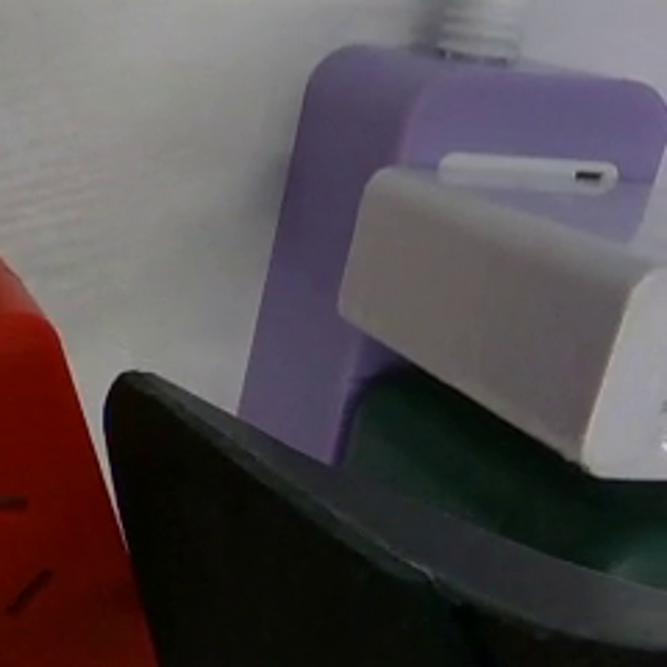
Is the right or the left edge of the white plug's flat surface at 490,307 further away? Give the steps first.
Normal (right, down, forward): x=-0.84, y=-0.07, z=-0.54
Result: The left edge
